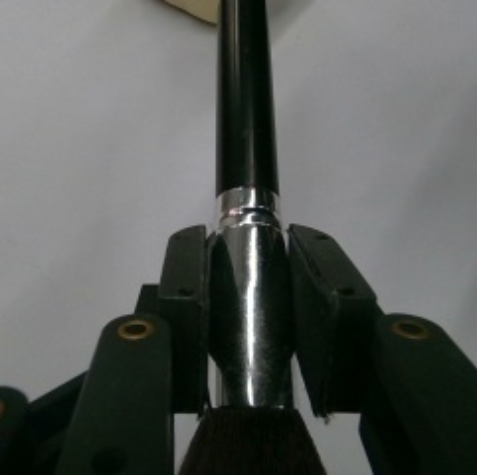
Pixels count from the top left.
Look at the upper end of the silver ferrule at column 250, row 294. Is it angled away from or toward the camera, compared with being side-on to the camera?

Away

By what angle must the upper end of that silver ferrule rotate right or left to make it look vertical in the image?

Turn it right by 3°

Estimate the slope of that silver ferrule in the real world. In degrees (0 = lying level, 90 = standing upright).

6°

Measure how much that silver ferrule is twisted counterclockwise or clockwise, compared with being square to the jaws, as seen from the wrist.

Counterclockwise by 2°

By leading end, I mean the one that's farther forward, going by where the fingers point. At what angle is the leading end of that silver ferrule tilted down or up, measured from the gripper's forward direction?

Up by 54°

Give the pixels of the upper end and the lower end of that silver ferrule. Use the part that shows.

column 244, row 188 and column 257, row 407

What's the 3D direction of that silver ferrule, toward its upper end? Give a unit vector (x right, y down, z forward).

(-0.05, -0.95, 0.31)

